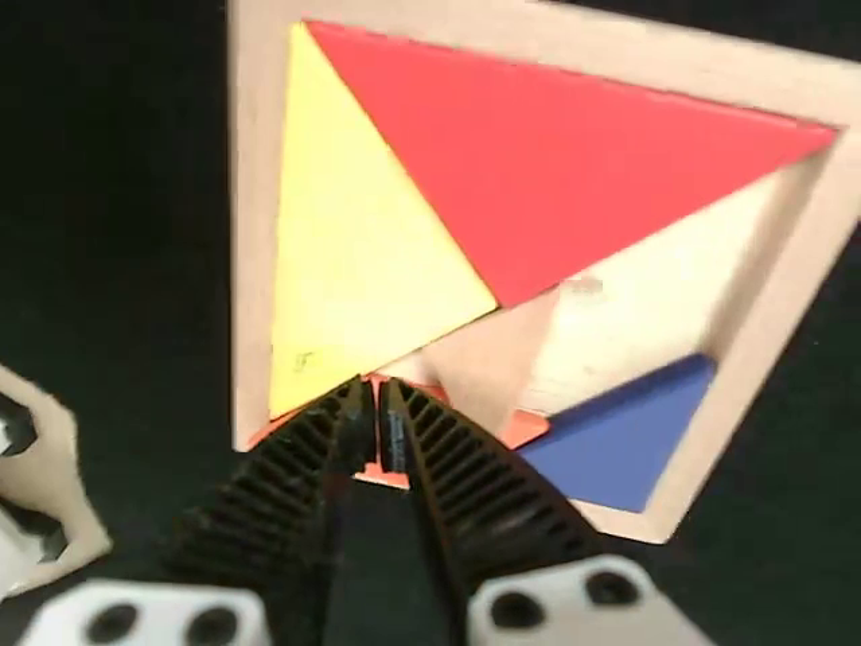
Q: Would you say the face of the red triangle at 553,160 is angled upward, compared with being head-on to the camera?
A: nope
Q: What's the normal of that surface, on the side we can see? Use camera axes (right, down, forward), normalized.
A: [-0.07, 0.50, -0.86]
